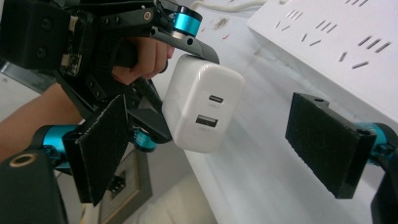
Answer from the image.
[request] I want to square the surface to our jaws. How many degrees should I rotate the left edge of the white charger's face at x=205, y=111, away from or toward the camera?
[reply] Turn it away from the camera by 7°
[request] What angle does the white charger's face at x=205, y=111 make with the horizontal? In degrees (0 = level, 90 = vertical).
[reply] 76°
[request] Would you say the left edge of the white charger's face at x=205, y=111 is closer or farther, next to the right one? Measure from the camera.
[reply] Closer
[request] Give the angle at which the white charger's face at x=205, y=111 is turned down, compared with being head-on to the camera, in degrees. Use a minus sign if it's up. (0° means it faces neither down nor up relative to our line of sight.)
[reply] 18
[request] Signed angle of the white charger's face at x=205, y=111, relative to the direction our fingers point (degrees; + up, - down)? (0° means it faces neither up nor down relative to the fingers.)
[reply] -2
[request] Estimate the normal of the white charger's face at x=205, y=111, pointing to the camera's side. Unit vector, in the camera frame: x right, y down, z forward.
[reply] [0.17, 0.31, -0.94]
